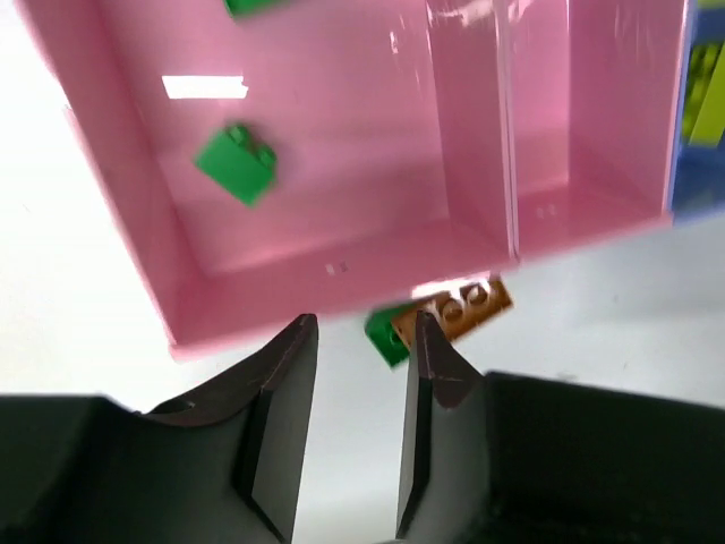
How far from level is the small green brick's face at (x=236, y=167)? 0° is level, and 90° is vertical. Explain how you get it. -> Normal (right, down, forward): [0.18, 0.39, -0.90]
Up: [0.18, 0.39, -0.90]
Result: 0°
